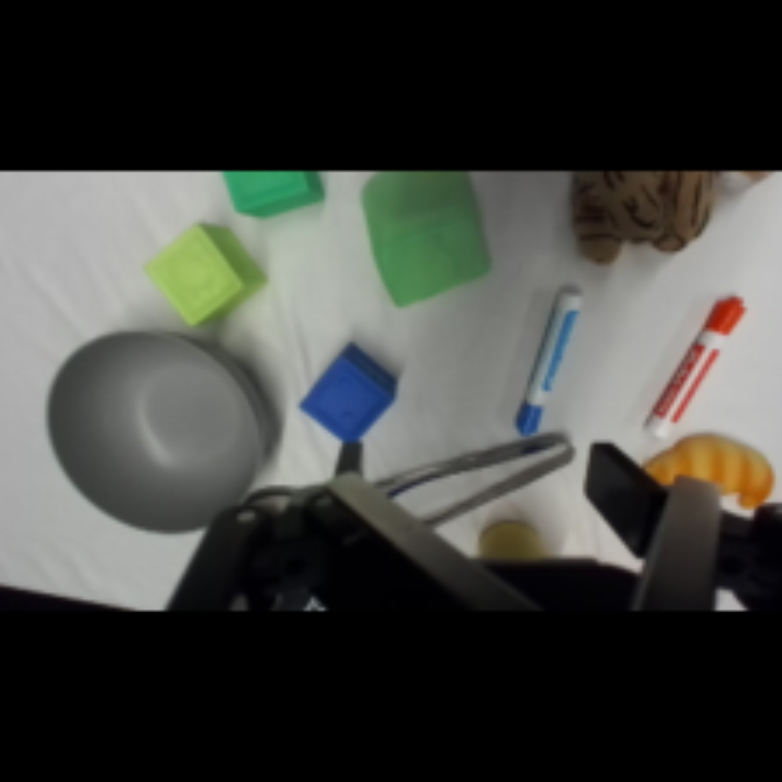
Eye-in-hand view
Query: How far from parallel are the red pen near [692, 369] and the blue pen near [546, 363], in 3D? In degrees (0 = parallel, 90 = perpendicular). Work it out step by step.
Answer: Ends: upper [735, 297]; lower [654, 434]
Axis, lower to upper (right, down, forward): x=0.34, y=-0.90, z=-0.27
Other ends: upper [573, 287]; lower [522, 434]
Other axis, lower to upper: x=0.24, y=-0.94, z=-0.24
Result: 7 deg
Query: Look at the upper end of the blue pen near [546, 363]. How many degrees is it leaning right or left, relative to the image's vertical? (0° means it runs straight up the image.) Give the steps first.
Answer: Ends: upper [573, 287]; lower [522, 434]
Result: Right by 19 deg
